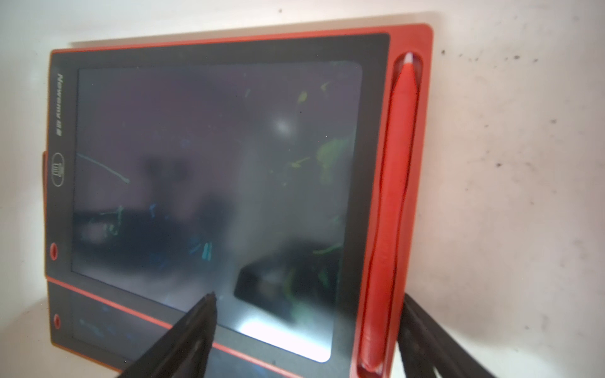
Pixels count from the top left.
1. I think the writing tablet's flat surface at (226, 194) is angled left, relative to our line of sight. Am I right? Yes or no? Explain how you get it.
Normal (right, down, forward): (-0.27, 0.06, -0.96)
Result: Yes.
